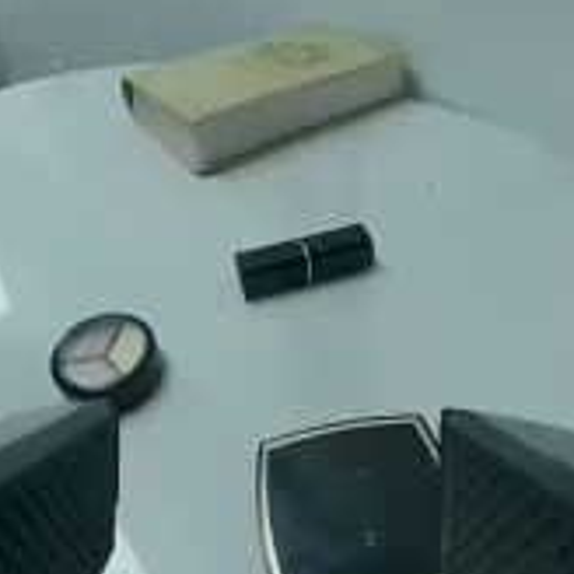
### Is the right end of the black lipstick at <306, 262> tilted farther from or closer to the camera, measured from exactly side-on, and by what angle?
11 degrees farther

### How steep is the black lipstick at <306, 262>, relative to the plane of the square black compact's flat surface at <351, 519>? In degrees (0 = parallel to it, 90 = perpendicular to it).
0 degrees

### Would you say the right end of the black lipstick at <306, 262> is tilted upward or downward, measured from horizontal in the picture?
up

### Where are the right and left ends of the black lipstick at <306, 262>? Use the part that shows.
<374, 244> and <239, 278>

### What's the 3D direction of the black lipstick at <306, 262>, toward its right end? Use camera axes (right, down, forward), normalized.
[0.96, -0.25, 0.14]

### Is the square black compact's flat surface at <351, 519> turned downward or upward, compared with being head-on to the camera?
up

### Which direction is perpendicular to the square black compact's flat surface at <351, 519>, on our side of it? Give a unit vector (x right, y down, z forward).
[-0.08, -0.73, -0.67]

